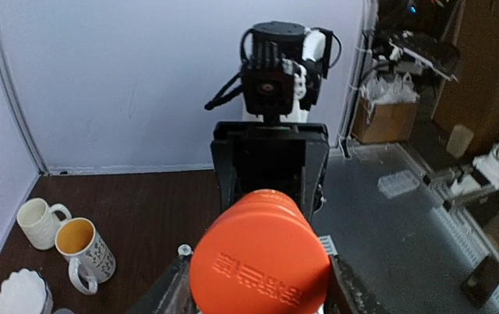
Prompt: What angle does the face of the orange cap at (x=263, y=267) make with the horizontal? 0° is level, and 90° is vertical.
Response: 48 deg

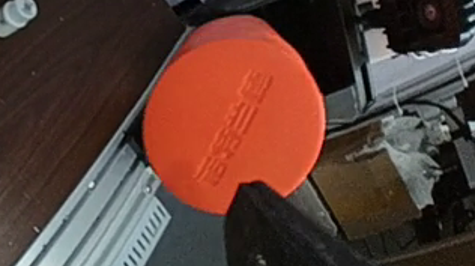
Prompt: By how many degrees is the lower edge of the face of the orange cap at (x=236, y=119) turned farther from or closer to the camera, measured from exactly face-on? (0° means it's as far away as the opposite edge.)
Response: Farther by 17 deg

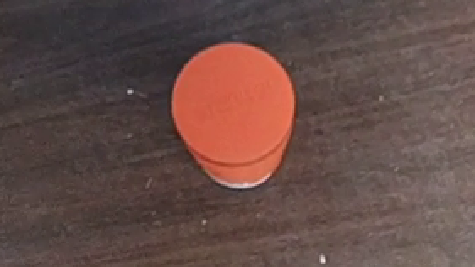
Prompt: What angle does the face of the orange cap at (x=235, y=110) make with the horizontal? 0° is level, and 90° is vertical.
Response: 2 deg

